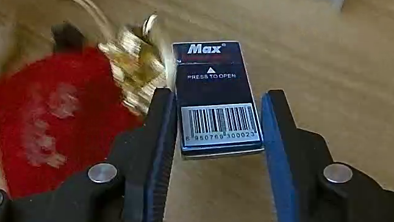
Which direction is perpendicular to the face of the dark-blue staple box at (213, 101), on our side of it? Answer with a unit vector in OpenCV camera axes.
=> [0.06, -0.52, -0.85]
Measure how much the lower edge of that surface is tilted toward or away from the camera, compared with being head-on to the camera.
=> 33° toward the camera
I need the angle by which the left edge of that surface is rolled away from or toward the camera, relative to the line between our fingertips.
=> 6° toward the camera
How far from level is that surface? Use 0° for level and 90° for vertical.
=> 9°
